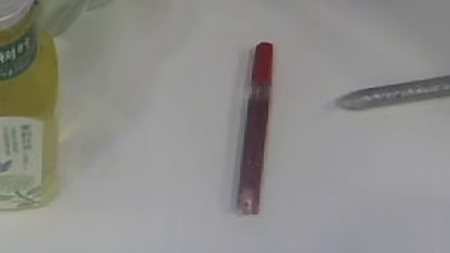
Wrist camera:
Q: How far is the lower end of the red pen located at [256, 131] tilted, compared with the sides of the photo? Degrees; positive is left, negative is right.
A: 7
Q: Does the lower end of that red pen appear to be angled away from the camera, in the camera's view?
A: no
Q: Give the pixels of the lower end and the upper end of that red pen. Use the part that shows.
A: [246, 215] and [266, 43]
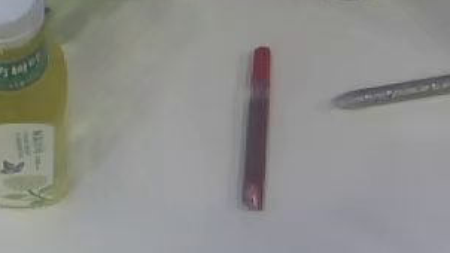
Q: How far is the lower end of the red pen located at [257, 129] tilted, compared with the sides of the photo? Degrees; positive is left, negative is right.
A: 4
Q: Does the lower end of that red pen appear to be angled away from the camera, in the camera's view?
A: no
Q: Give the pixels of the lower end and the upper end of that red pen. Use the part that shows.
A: [252, 210] and [262, 46]
